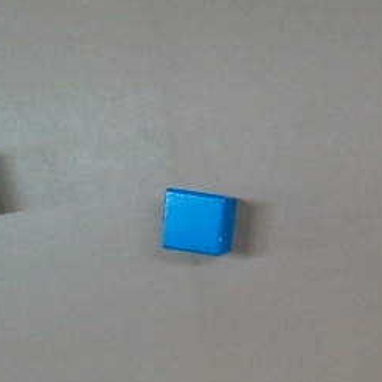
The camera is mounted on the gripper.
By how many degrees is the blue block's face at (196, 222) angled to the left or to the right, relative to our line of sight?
17° left.
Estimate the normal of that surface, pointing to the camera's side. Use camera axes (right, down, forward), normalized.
x=-0.29, y=-0.04, z=-0.96
